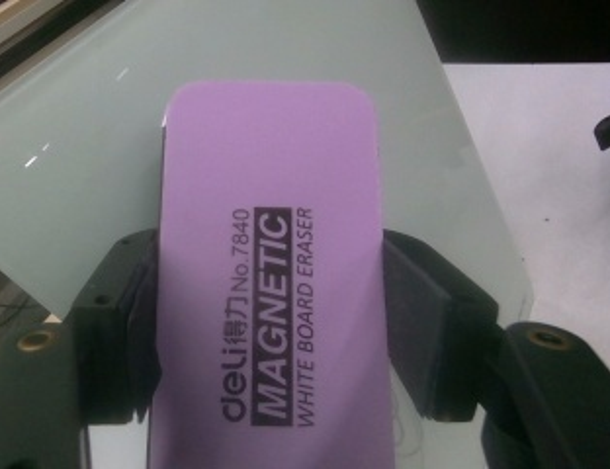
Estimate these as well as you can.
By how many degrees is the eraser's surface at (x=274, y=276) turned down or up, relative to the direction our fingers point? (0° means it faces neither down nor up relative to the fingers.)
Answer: 28° up
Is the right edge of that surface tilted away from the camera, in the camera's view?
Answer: yes
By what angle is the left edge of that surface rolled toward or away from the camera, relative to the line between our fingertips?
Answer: 2° toward the camera
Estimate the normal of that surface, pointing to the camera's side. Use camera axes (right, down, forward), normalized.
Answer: x=0.22, y=-0.19, z=-0.96
